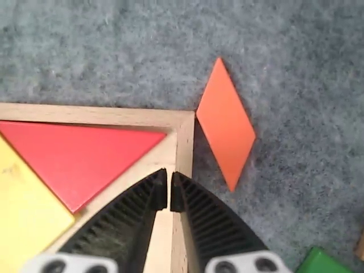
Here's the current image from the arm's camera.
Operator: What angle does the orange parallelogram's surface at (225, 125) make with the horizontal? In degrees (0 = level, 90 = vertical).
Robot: 2 deg
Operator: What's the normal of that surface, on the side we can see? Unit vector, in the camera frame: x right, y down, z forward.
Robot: (0.03, 0.01, -1.00)
